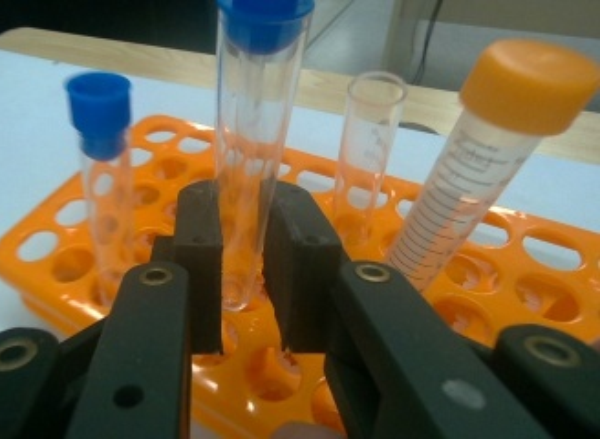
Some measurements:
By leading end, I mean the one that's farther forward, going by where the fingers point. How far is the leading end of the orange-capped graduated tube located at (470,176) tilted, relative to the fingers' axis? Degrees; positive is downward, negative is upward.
58
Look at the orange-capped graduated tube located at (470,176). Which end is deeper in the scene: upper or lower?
Lower
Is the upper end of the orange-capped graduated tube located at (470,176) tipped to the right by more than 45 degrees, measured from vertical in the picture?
No
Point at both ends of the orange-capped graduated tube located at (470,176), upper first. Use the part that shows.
(560,46) and (400,279)
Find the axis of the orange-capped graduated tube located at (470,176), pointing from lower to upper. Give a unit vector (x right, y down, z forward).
x=0.16, y=-0.64, z=-0.75
